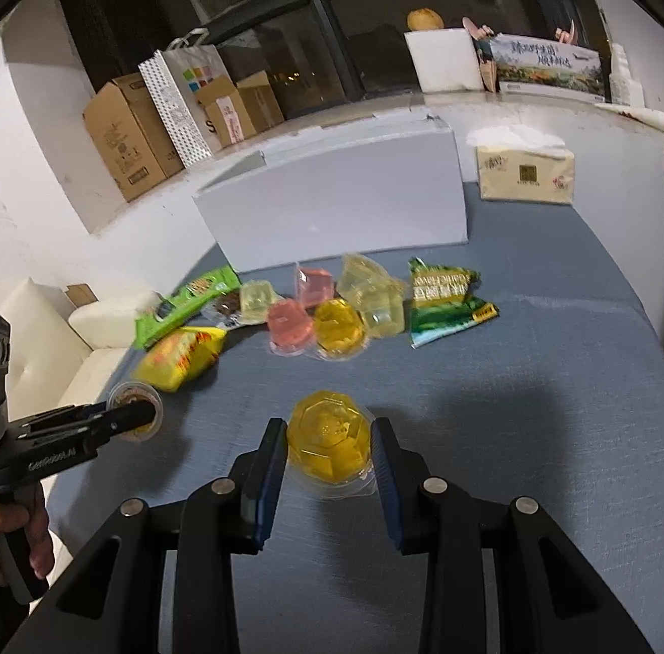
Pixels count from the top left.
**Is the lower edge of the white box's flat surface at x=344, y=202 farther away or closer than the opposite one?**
farther away

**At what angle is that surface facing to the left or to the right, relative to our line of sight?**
to the left by 10 degrees

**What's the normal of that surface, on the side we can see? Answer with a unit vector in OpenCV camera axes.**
[-0.19, 0.72, -0.66]

